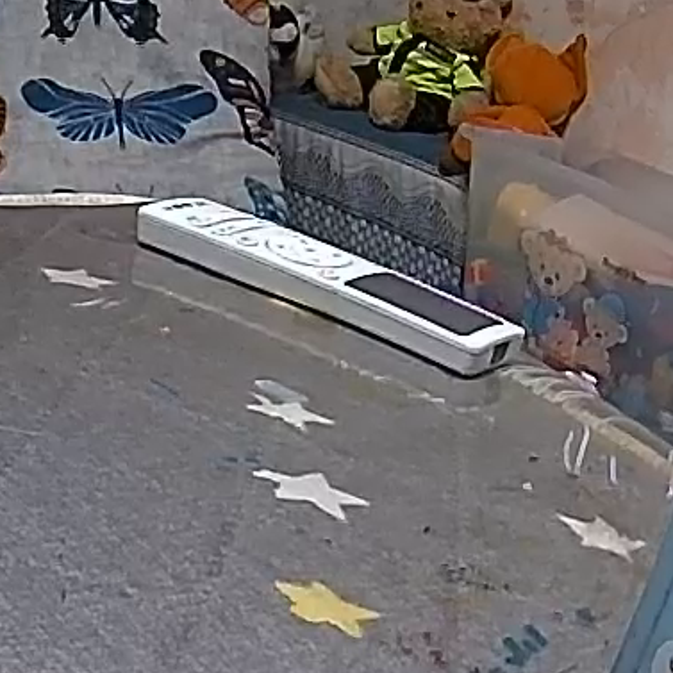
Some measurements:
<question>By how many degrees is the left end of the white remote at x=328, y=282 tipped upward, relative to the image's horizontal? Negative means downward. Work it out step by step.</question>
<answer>Ends: left x=140, y=211; right x=512, y=362
Result: 22</answer>
